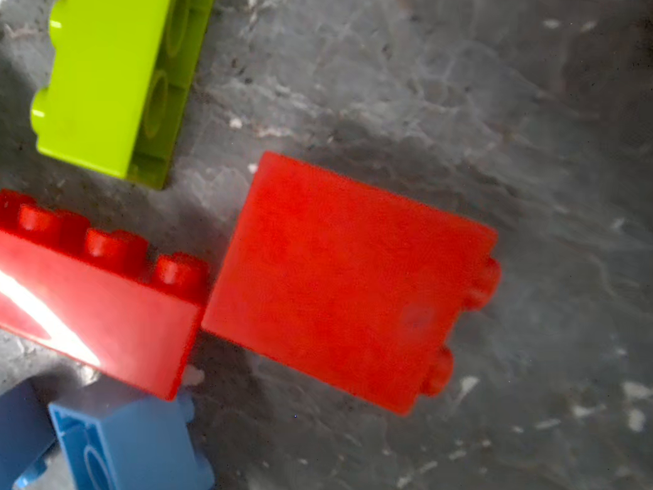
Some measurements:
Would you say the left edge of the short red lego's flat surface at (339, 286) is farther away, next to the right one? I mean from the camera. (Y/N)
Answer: N
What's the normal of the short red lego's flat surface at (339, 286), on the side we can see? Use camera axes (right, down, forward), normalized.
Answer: x=0.12, y=0.02, z=-0.99
